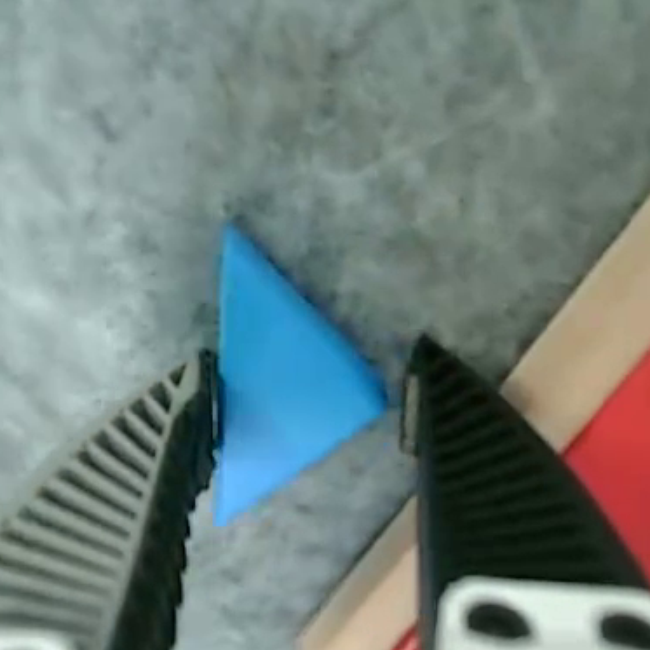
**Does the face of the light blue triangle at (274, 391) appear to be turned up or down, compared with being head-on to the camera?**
down

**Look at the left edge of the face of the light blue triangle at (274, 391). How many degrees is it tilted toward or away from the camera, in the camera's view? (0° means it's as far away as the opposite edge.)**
5° away

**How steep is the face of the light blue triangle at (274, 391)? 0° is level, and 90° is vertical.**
6°

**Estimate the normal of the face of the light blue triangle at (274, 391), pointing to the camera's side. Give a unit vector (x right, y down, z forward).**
(-0.02, 0.39, -0.92)

